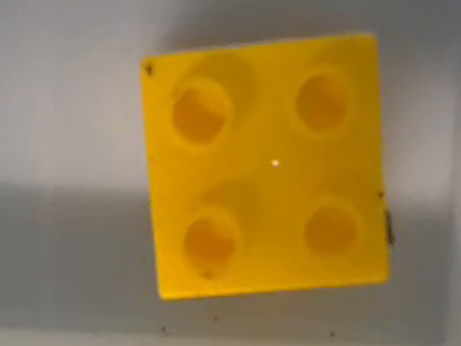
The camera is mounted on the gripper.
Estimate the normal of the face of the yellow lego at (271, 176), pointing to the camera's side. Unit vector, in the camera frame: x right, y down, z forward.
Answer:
[0.00, 0.05, -1.00]
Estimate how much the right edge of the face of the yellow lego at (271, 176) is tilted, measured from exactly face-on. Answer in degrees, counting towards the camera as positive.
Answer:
-2
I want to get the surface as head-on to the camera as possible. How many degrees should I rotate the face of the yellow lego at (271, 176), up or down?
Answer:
turn it up by 3°
